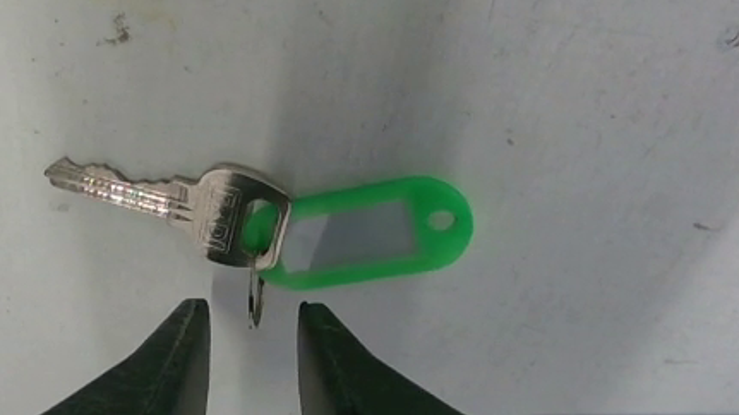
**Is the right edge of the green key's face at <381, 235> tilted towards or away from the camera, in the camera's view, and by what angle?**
6° towards the camera

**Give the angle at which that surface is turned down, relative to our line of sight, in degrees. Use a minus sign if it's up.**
39

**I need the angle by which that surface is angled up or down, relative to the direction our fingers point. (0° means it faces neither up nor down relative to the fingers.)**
10° up

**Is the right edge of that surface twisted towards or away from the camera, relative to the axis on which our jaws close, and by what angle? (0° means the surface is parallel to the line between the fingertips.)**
12° towards the camera

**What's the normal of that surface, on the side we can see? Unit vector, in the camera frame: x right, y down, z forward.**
(-0.09, 0.59, -0.80)

